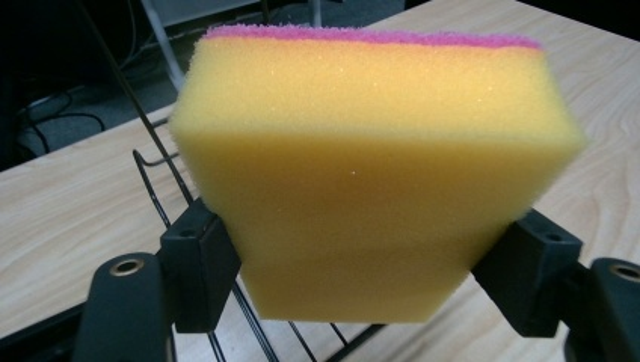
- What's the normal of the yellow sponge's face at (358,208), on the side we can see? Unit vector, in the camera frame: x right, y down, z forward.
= [-0.04, 0.80, -0.60]
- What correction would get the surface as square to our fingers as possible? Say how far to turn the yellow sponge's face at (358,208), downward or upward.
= turn it up by 35 deg
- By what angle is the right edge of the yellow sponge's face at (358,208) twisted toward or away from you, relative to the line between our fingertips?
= toward by 2 deg
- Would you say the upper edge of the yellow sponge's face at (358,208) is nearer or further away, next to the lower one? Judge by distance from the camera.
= nearer
